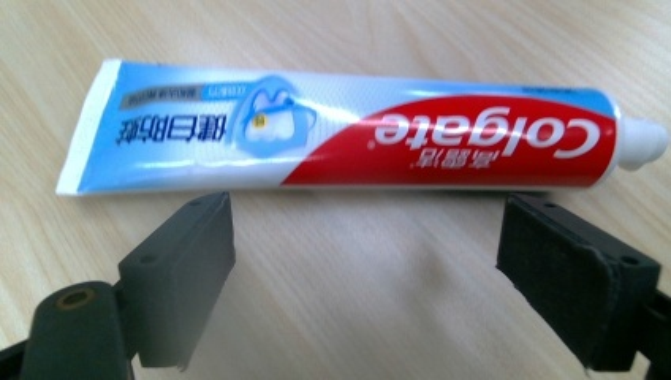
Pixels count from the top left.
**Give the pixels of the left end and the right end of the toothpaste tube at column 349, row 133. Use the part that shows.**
column 49, row 118 and column 666, row 149

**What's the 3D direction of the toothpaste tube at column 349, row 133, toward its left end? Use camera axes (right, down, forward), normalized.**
(-1.00, -0.06, 0.05)

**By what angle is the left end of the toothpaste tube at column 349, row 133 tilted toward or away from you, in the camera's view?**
Away by 3 deg.

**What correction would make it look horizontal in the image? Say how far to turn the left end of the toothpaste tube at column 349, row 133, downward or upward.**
Turn it down by 3 deg.

